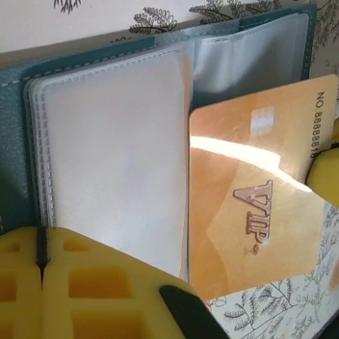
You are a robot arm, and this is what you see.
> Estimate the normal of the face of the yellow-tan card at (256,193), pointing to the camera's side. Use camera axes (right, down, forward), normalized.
(0.52, 0.44, -0.73)
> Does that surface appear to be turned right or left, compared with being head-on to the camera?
Right
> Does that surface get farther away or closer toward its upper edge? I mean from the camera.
Closer
